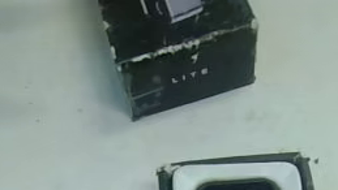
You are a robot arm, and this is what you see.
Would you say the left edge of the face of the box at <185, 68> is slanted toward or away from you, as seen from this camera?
Toward me

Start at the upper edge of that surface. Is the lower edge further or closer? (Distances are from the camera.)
Further

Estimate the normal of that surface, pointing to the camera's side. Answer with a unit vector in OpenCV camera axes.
(0.21, 0.60, -0.77)

